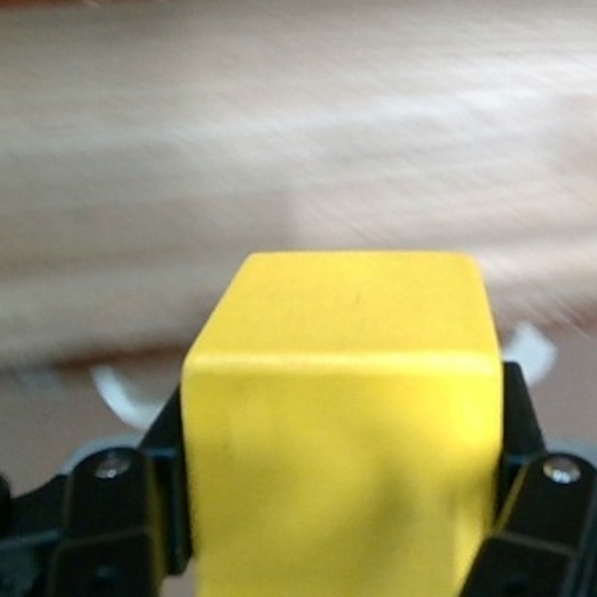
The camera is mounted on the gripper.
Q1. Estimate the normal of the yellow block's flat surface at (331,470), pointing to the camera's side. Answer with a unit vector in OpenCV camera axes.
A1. x=-0.14, y=0.36, z=-0.92

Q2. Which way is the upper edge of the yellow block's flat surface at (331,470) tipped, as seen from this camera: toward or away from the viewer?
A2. toward

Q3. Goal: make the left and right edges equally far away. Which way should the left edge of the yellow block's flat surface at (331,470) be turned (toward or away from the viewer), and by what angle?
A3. turn it 6° toward the viewer

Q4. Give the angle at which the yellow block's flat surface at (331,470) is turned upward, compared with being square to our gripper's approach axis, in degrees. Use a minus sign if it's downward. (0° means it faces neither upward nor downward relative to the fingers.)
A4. -2

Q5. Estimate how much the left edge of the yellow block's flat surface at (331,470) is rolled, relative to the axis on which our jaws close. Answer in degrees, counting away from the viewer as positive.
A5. 0

